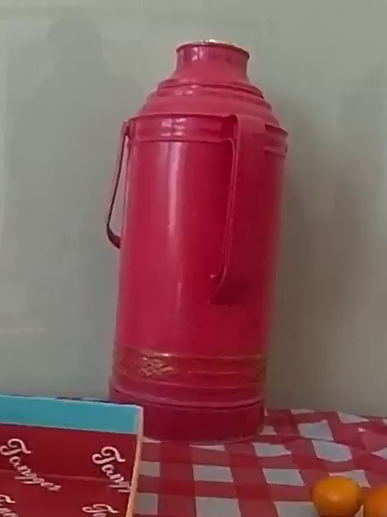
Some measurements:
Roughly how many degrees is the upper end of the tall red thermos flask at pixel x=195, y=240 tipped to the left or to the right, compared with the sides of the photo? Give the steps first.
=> Ends: upper x=202, y=41; lower x=186, y=441
Result: 2° to the right
